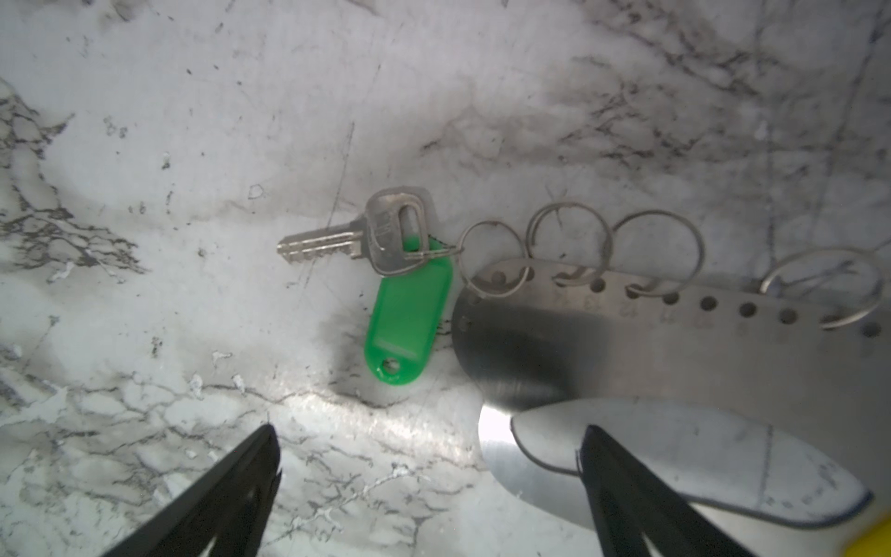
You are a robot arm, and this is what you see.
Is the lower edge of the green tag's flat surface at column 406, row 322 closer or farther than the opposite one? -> farther
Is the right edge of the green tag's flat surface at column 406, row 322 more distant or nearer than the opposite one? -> nearer
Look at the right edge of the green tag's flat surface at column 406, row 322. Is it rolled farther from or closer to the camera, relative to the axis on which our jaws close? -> closer to the camera
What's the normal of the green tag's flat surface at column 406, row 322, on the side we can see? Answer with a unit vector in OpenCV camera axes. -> [-0.11, 0.16, -0.98]
